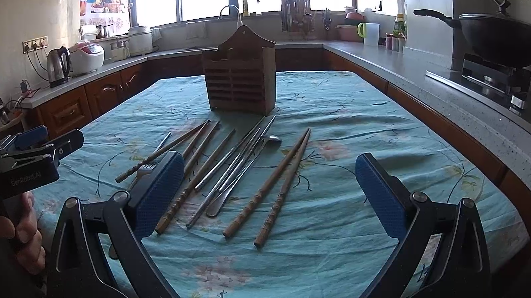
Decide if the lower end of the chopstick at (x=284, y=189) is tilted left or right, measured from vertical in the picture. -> left
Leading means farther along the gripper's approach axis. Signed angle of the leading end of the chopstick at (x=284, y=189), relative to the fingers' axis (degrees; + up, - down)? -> 3
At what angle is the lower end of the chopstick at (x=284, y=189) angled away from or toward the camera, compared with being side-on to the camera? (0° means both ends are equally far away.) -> 49 deg toward the camera
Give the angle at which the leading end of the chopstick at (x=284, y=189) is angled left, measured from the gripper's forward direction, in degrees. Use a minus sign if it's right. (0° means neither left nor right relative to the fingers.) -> -20
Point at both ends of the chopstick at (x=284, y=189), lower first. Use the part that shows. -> (x=256, y=247) and (x=309, y=129)
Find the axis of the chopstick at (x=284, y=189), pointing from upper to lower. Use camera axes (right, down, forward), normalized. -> (-0.36, 0.52, -0.78)
